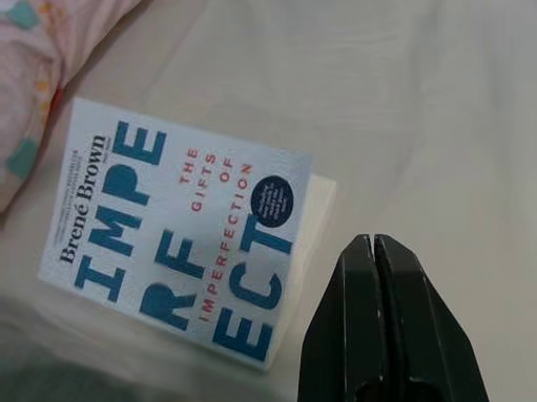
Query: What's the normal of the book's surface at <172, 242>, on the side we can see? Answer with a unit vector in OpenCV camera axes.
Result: x=-0.35, y=-0.07, z=-0.93
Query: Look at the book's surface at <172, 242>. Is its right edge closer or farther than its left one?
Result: closer
